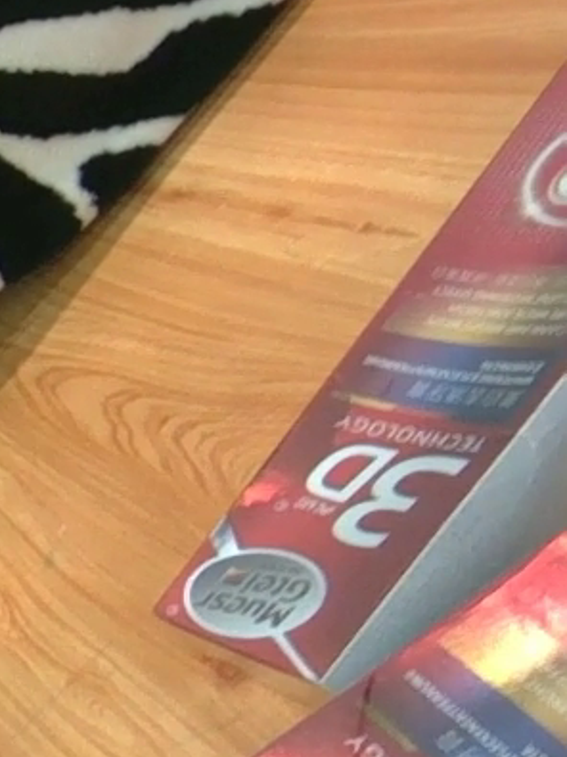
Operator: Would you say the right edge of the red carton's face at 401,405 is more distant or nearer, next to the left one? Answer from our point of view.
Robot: Nearer.
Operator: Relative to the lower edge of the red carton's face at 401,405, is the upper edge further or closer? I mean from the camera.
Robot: Further.
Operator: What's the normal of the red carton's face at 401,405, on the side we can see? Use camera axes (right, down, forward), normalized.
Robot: (-0.56, -0.52, -0.64)
